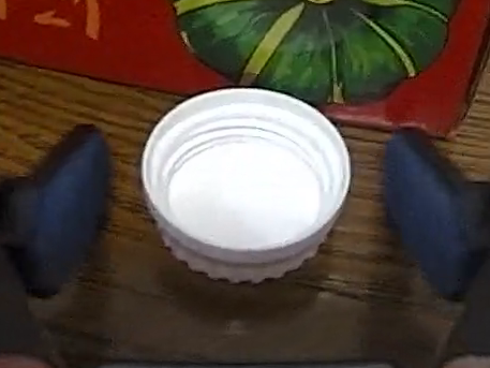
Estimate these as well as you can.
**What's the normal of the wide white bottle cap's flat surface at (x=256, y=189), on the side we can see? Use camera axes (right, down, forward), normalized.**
(-0.06, -0.38, -0.92)

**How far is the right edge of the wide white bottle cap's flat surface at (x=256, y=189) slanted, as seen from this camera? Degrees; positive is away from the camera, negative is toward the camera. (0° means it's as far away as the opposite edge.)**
-3

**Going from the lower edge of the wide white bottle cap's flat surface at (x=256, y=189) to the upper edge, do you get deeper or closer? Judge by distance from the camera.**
Deeper

